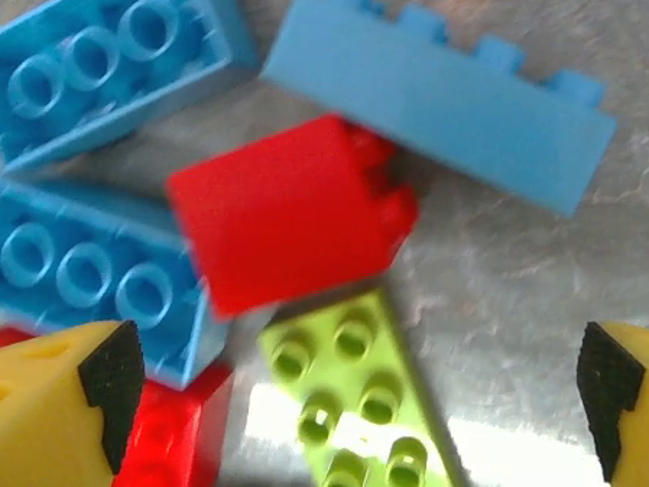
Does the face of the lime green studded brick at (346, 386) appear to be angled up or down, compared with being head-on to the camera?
down
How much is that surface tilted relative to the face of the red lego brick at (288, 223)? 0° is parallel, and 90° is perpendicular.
2 deg
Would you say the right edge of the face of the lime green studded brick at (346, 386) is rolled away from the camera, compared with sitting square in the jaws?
nope
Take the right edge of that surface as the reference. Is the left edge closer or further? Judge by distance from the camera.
further
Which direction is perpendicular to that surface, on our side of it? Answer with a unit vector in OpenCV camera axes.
x=-0.27, y=0.23, z=-0.94
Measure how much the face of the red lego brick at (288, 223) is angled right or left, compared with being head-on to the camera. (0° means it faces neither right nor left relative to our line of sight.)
18 deg left
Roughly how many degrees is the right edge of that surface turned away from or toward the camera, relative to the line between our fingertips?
11 deg toward
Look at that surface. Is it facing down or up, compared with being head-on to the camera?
down
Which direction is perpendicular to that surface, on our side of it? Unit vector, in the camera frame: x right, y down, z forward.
x=-0.24, y=0.24, z=-0.94
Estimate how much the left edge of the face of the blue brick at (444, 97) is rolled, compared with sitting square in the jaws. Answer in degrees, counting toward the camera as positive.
-11
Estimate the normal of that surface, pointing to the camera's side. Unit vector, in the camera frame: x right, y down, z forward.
x=-0.25, y=0.20, z=-0.95
